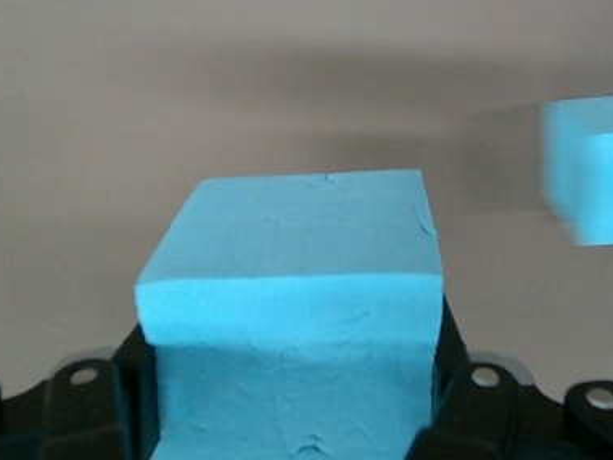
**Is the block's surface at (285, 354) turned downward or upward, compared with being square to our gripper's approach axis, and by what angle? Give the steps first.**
Normal (right, down, forward): x=-0.10, y=0.34, z=-0.94
Fingers: x=0.06, y=-0.32, z=0.95
Result: 1 degree downward

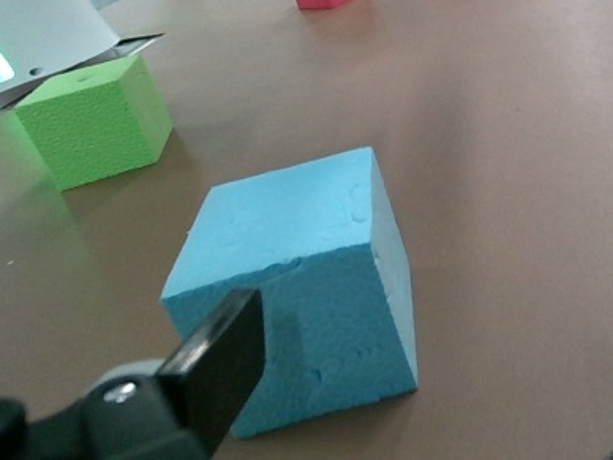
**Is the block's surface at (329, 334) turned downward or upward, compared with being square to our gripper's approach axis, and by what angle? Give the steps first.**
Normal (right, down, forward): x=-0.10, y=0.56, z=-0.82
Fingers: x=0.26, y=-0.34, z=0.90
Result: 15 degrees downward

